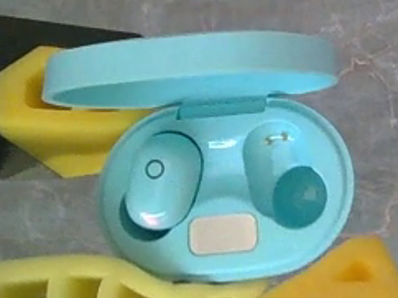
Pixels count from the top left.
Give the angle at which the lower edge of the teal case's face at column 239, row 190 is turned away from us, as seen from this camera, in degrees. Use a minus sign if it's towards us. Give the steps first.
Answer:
Normal (right, down, forward): (-0.29, -0.07, -0.95)
Result: 0
